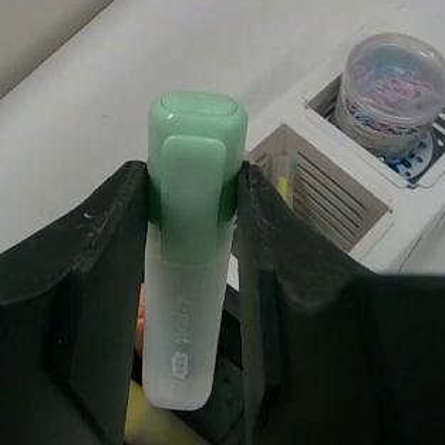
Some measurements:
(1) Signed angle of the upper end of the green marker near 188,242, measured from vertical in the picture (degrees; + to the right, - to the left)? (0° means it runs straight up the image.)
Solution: 6
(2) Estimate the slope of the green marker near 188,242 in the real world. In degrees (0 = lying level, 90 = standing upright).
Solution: 63°
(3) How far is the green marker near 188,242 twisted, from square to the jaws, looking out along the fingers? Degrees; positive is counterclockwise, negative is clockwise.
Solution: -6
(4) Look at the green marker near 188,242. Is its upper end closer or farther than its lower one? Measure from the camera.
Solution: Closer
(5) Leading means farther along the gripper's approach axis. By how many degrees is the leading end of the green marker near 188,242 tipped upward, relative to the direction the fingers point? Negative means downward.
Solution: 69
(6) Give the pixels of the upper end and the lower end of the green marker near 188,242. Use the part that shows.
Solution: 203,93 and 171,408
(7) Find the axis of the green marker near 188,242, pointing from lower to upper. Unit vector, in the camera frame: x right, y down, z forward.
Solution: x=0.11, y=-0.76, z=-0.64
